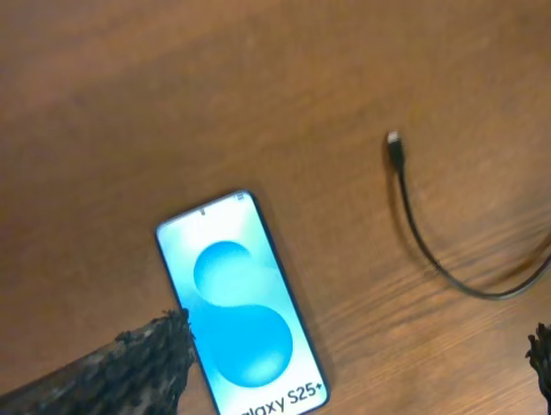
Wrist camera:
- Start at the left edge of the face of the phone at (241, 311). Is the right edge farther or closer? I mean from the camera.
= closer
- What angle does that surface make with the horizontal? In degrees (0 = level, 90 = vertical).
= 1 degree
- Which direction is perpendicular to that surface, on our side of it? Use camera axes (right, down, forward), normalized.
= (-0.25, -0.13, -0.96)
